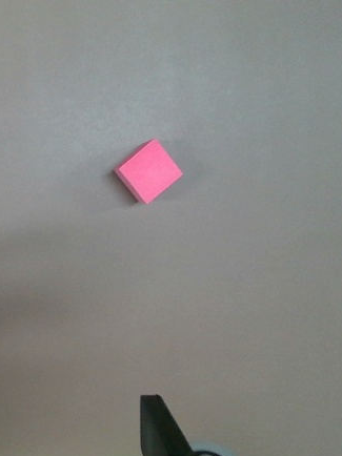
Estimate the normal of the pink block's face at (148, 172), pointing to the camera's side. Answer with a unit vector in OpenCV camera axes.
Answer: x=0.26, y=0.12, z=-0.96
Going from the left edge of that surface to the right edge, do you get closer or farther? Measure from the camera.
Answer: farther
